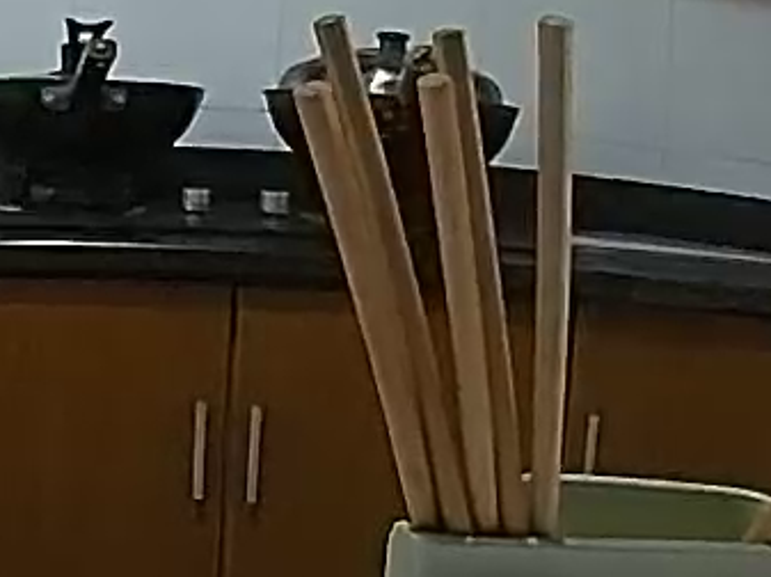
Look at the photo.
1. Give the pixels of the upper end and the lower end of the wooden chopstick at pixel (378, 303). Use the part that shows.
(316, 80) and (433, 528)
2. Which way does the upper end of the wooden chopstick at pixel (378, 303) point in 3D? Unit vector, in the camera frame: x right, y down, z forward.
x=-0.21, y=-0.84, z=-0.51
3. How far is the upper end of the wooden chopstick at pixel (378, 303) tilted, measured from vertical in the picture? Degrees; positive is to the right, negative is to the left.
-15
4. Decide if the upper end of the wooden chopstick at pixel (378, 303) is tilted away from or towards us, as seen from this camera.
Towards us
